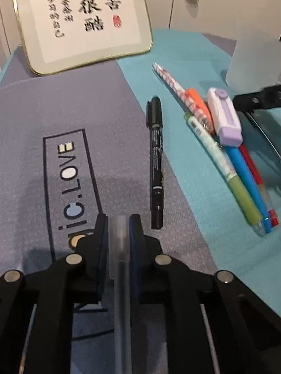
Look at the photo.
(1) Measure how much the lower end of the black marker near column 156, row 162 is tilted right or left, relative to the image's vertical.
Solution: Right by 1 degree.
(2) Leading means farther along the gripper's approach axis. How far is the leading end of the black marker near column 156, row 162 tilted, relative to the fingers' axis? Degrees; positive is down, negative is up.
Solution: -41
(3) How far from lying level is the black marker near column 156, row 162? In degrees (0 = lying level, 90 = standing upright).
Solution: 1 degree.
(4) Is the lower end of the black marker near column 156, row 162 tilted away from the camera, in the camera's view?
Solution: No.
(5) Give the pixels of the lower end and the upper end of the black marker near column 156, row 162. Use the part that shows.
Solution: column 157, row 229 and column 153, row 96
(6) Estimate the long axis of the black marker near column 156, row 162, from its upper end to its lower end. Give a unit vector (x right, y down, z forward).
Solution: [-0.03, 0.88, -0.48]
